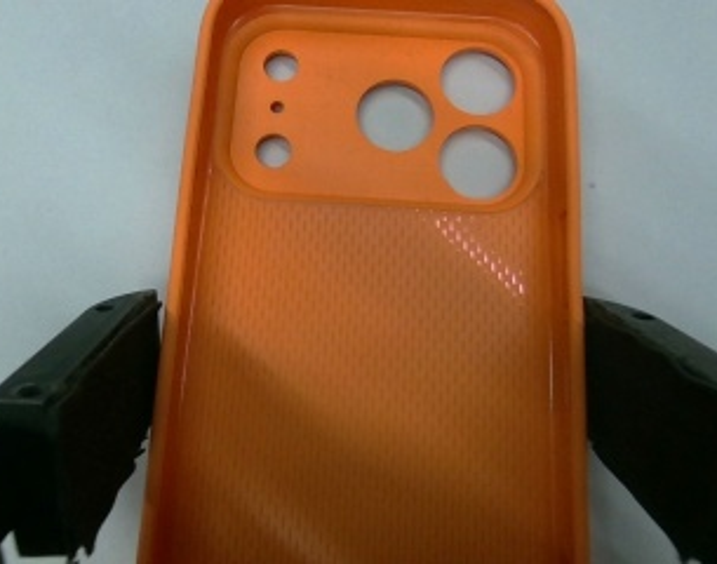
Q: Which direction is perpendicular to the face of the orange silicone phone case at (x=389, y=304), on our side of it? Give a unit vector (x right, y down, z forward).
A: (0.06, -0.18, -0.98)
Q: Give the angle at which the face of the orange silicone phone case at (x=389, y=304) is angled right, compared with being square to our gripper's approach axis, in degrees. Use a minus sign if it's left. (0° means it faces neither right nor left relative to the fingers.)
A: -2
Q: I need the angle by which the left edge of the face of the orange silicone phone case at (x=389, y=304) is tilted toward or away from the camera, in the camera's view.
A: toward the camera by 7 degrees
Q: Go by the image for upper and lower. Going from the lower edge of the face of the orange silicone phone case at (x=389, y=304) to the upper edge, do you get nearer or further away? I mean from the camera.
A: further away
